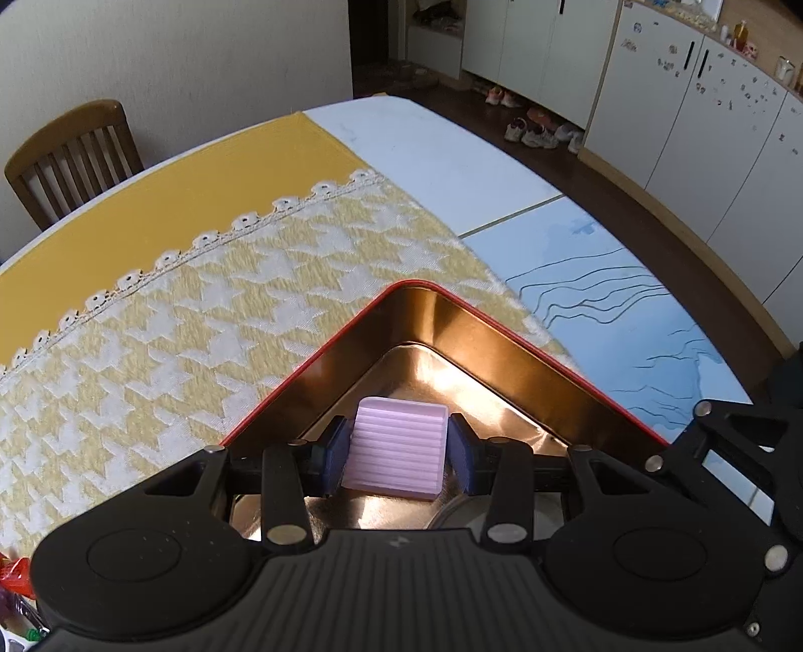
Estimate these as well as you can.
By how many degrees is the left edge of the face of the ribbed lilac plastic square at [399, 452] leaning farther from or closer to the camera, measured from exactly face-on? farther from the camera by 4 deg
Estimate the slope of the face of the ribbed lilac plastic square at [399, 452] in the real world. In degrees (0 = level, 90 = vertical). 11 deg
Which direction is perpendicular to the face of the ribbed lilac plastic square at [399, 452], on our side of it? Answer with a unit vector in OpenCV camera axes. x=-0.07, y=-0.41, z=-0.91
